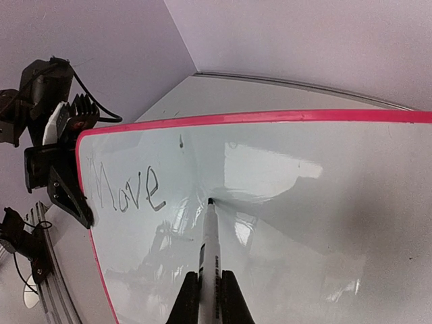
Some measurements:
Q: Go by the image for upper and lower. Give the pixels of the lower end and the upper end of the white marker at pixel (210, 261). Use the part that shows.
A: (209, 323) and (211, 198)
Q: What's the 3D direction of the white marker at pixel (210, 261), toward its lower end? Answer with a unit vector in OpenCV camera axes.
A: (0.01, 0.41, -0.91)
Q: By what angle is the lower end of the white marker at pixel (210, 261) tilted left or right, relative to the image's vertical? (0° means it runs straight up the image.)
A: Left by 1°.
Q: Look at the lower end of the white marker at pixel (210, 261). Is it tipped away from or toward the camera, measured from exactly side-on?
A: Toward the camera.
